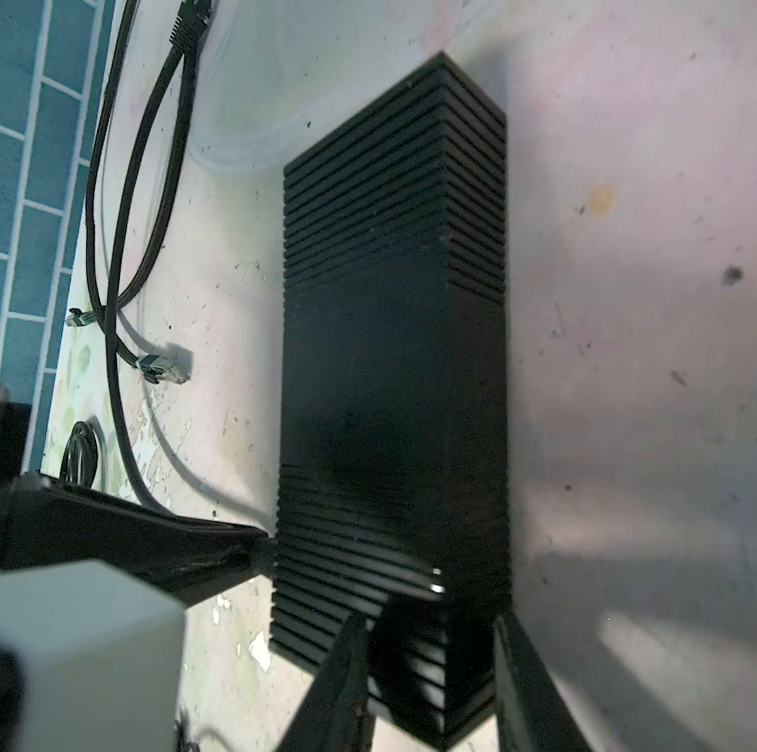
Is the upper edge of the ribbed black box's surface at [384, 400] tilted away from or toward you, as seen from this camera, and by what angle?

6 degrees away from me.

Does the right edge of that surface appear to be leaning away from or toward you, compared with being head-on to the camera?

Toward me.

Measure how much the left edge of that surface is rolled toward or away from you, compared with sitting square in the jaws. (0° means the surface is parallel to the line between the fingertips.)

39 degrees away from me.

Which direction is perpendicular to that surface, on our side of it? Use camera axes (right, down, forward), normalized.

x=-0.70, y=-0.11, z=-0.71

